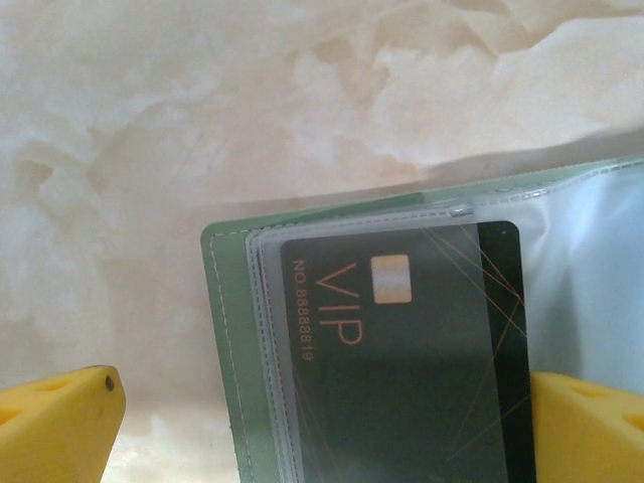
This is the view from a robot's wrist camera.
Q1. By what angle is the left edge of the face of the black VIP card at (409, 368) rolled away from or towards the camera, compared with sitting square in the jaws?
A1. 8° away from the camera

